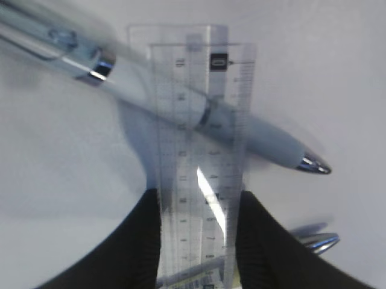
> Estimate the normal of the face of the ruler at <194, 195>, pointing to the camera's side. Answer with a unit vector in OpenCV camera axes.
[-0.02, 0.57, -0.82]
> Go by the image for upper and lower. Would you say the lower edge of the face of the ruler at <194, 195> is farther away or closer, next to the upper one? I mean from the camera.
Farther away
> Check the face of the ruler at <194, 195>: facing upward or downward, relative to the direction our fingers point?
Down
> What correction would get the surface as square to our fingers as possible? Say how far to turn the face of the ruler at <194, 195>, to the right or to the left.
0°
